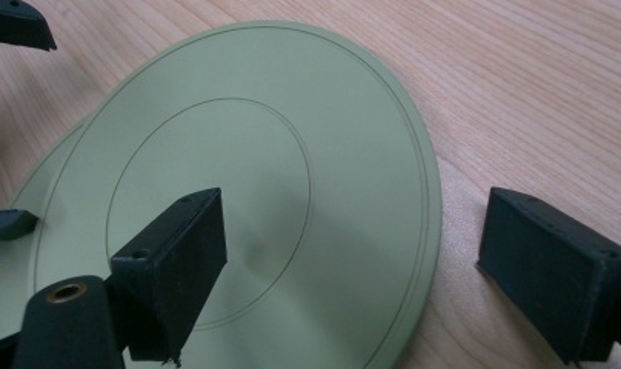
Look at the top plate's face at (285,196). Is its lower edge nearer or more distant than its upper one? Nearer.
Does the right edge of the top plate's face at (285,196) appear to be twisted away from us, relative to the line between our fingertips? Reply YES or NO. NO
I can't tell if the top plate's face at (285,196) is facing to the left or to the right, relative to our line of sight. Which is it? Left.
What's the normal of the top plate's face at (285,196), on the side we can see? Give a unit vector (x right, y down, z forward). x=-0.30, y=-0.30, z=-0.90
